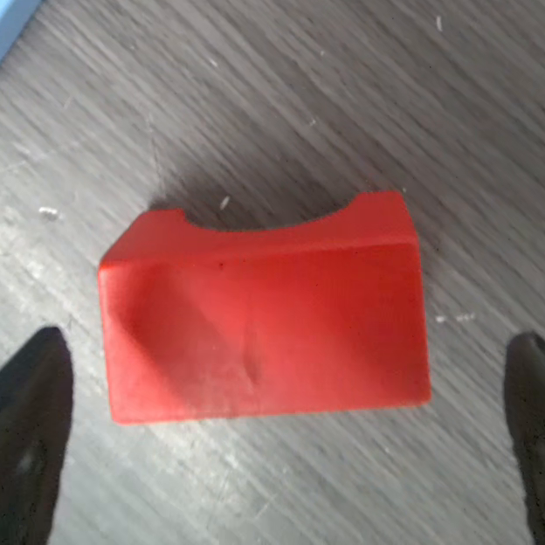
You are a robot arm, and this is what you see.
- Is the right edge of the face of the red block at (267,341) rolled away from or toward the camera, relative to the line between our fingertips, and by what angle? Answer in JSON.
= {"direction": "toward", "degrees": 4}
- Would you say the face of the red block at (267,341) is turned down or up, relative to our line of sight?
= down
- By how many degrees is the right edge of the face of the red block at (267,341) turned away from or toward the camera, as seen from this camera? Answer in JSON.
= {"direction": "toward", "degrees": 6}
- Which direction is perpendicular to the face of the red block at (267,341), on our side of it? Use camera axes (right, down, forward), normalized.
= x=-0.09, y=0.39, z=-0.92
